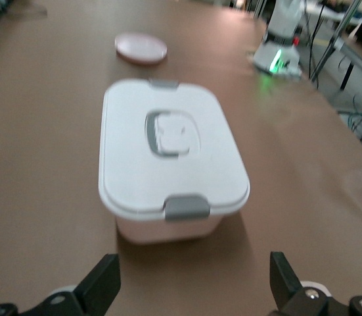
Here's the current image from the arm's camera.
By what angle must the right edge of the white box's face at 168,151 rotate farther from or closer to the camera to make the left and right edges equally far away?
Turn it 10° closer to the camera.
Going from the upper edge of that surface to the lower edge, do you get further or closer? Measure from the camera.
Closer.
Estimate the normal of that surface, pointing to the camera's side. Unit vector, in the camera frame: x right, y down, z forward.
(0.16, -0.67, -0.73)
